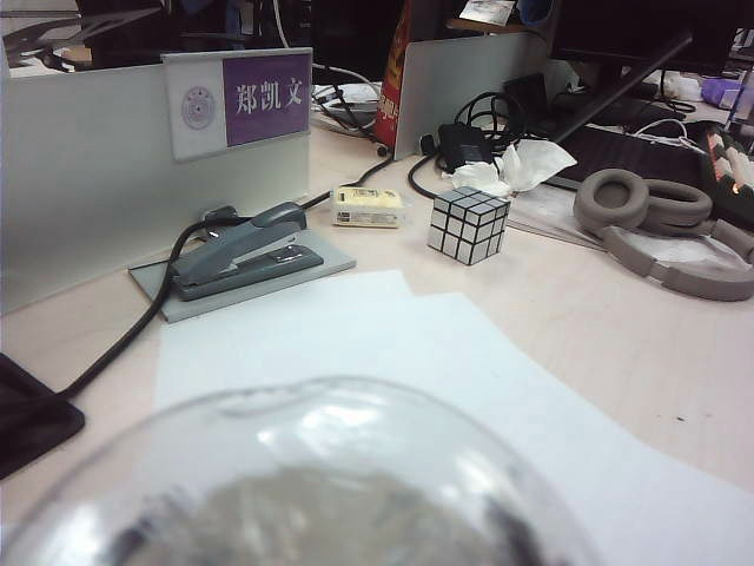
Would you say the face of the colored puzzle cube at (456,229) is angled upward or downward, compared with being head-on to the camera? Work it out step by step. Normal (right, down, forward): x=-0.65, y=0.30, z=-0.70
Result: downward
